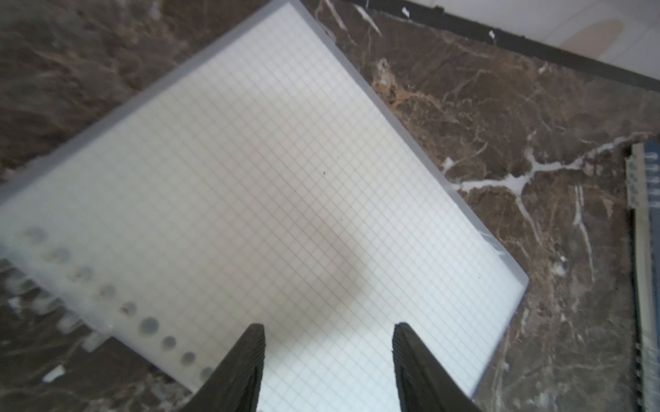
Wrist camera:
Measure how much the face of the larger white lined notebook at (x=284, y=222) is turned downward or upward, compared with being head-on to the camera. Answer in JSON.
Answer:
{"direction": "up", "degrees": 1}
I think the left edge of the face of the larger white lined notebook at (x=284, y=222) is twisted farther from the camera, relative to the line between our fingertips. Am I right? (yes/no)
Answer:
no
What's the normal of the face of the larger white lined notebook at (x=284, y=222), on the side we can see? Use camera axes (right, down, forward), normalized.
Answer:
[0.29, -0.09, -0.95]
